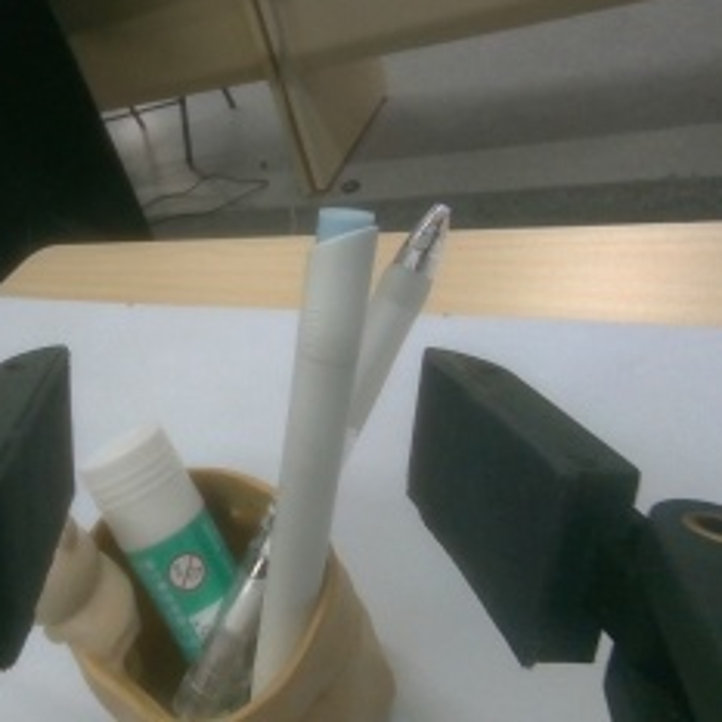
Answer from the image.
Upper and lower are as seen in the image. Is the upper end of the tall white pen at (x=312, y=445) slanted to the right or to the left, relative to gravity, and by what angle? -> 28° right
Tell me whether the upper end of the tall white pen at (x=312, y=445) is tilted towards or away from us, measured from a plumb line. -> away
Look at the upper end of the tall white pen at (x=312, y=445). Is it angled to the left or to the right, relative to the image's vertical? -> right
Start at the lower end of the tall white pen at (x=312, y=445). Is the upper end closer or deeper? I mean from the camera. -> closer
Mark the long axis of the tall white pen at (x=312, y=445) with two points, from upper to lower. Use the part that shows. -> (x=346, y=209) and (x=275, y=697)
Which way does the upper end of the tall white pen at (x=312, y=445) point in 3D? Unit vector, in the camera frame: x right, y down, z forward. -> x=0.15, y=-0.93, z=-0.33
